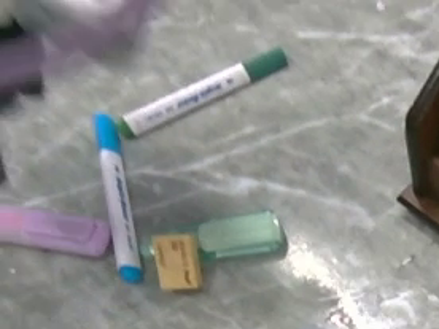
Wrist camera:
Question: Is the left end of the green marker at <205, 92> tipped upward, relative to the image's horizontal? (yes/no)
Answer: no

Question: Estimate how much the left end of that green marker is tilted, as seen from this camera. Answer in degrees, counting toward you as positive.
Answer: 5

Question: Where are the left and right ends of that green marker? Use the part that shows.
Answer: <120, 131> and <285, 55>

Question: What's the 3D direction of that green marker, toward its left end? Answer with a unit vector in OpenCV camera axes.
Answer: (-0.87, 0.49, -0.05)

